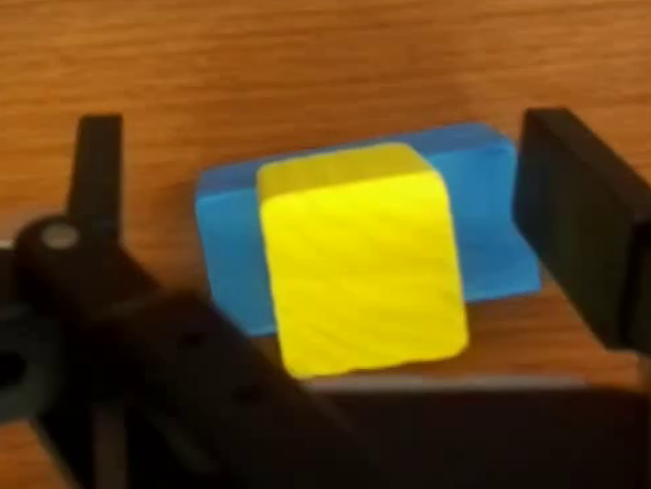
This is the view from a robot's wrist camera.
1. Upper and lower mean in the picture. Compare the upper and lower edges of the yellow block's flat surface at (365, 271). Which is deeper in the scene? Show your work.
Normal (right, down, forward): (0.07, 0.30, -0.95)
Result: the lower edge
